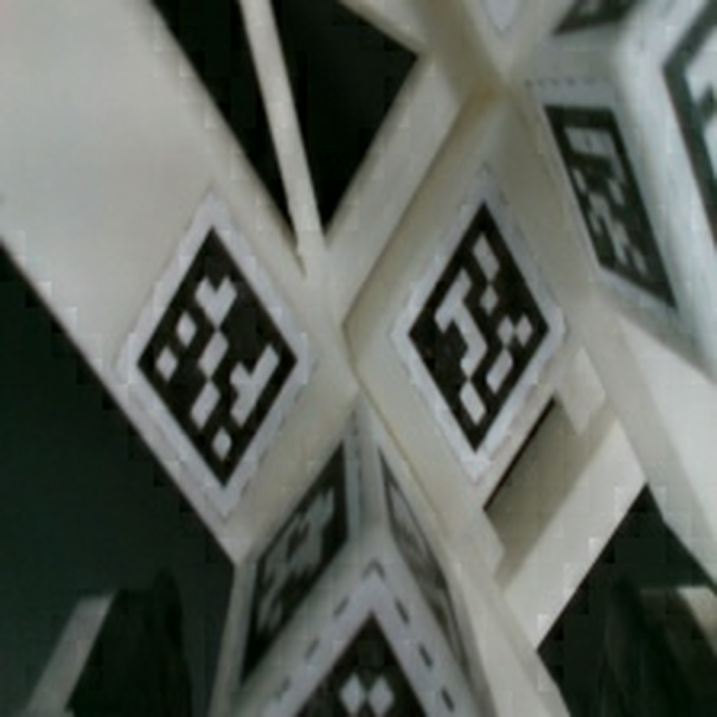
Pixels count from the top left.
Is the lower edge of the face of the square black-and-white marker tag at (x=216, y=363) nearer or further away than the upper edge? further away
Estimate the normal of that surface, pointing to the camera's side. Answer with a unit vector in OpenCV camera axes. x=0.14, y=0.28, z=-0.95
